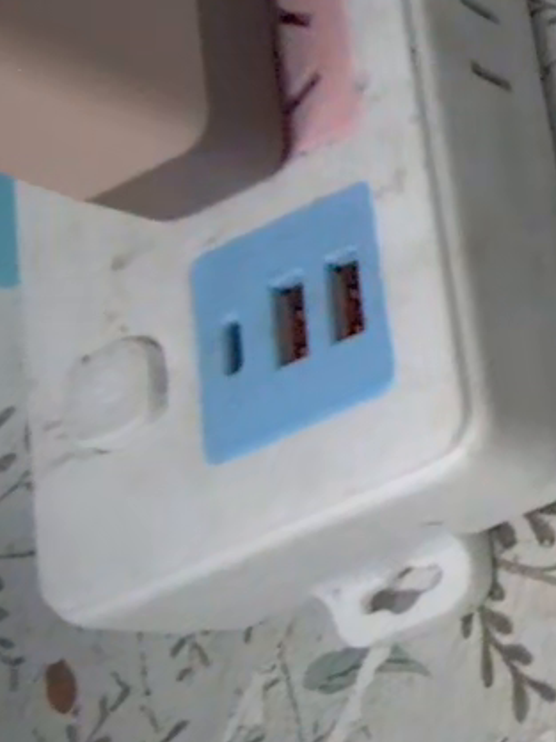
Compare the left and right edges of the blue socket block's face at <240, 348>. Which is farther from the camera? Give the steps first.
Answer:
Normal (right, down, forward): [-0.76, -0.21, -0.62]
Result: left
